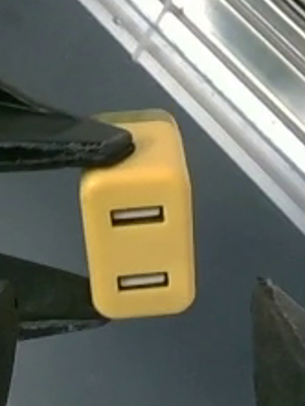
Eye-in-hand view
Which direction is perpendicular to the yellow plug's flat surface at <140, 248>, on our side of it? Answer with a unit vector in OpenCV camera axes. x=0.04, y=0.40, z=-0.92
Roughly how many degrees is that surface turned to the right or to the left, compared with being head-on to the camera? 2° right
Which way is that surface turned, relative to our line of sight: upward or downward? down
